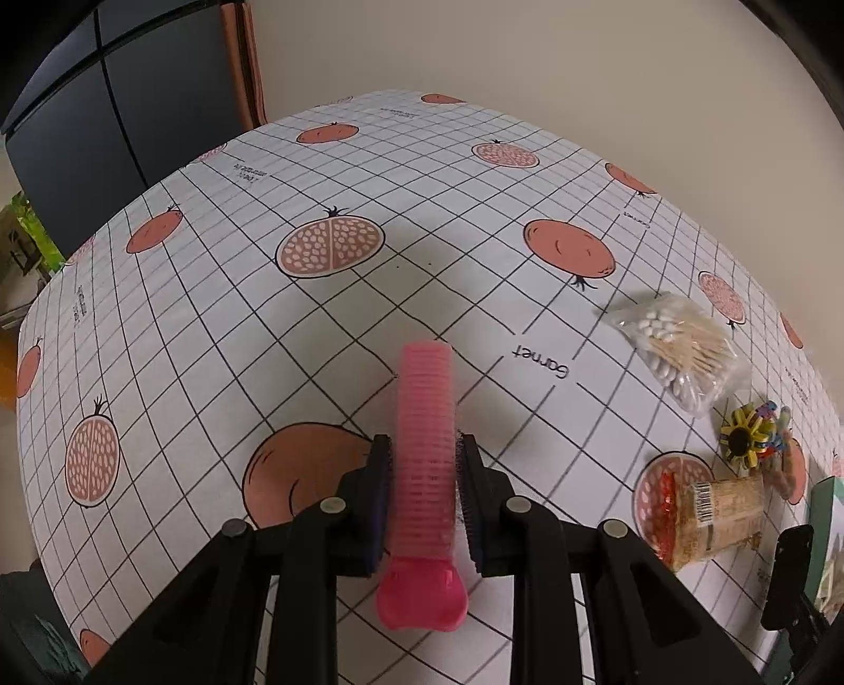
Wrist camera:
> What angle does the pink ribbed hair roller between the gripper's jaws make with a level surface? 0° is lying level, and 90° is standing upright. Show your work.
Ends: lower (417, 631); upper (426, 340)
Axis, upper to lower (right, down, forward): [-0.03, 0.77, -0.63]
Up: [0.04, -0.53, -0.85]
Result: 7°
